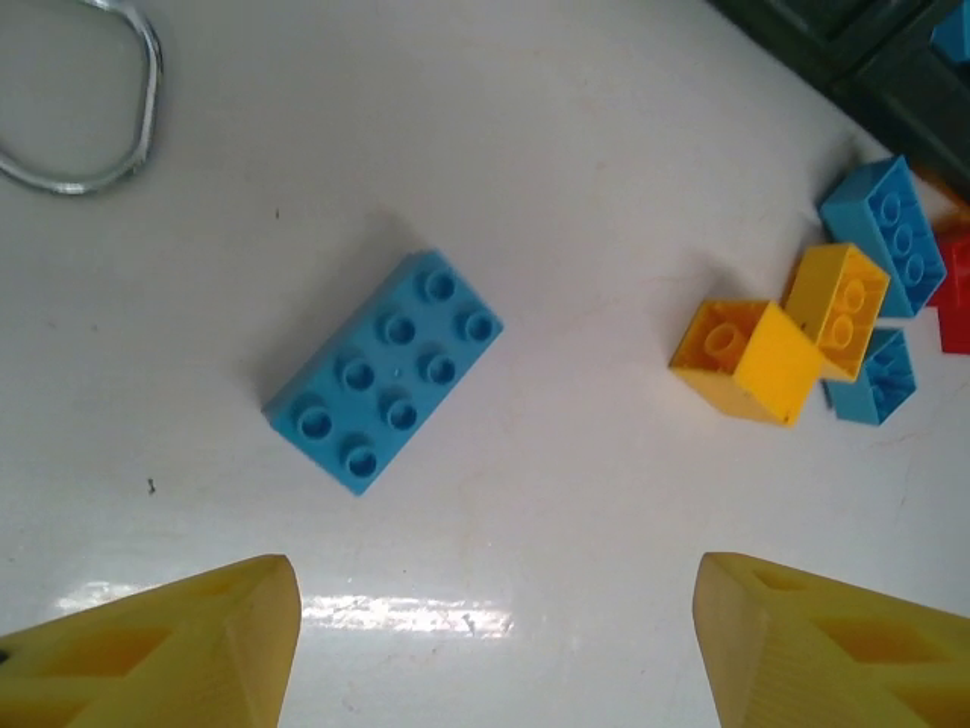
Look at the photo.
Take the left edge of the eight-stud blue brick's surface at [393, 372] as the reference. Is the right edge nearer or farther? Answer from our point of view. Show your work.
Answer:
Normal (right, down, forward): (0.46, 0.10, -0.88)
Result: Farther.
